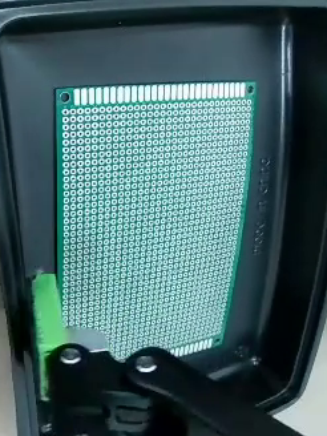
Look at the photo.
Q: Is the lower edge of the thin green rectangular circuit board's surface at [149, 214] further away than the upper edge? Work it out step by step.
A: Normal (right, down, forward): [0.47, 0.38, -0.80]
Result: Yes
